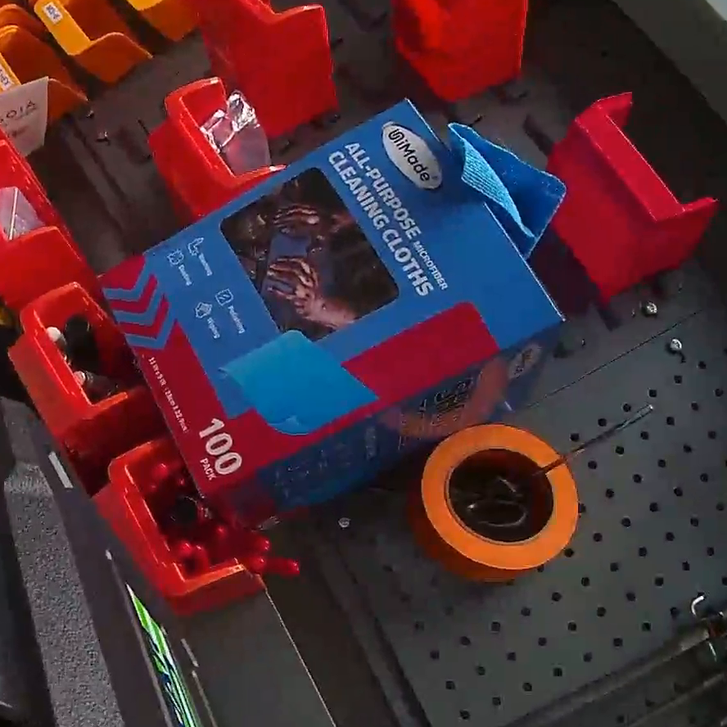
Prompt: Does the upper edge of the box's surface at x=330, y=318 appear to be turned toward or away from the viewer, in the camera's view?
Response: Away from the viewer.

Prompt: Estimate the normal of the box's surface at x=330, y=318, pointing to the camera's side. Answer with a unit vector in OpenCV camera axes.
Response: [-0.03, -0.33, -0.94]

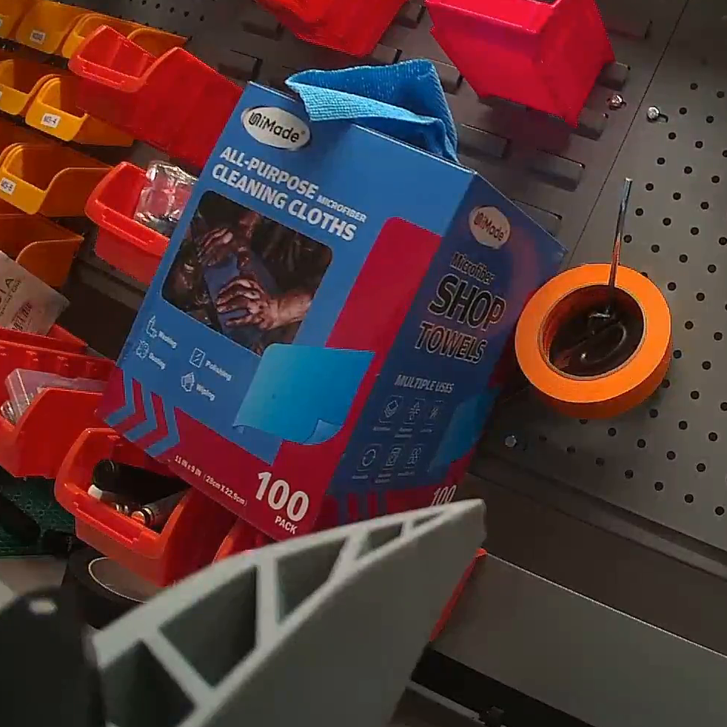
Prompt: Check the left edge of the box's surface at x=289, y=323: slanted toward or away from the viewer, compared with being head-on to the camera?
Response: Away from the viewer.

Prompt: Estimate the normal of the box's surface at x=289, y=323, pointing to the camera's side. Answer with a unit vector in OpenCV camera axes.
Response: [-0.52, -0.10, -0.85]

